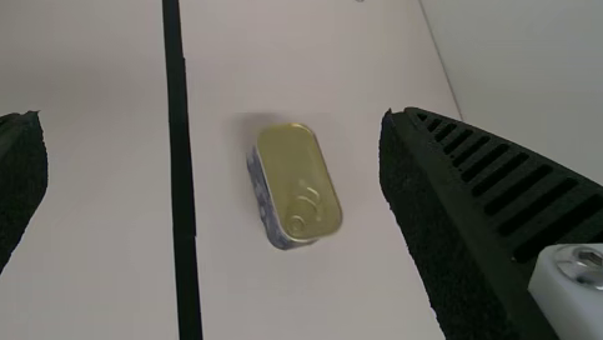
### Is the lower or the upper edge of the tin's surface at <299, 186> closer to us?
Lower

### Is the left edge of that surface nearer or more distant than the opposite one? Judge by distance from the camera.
Nearer

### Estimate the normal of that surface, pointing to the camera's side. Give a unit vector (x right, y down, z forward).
x=0.29, y=-0.33, z=-0.90

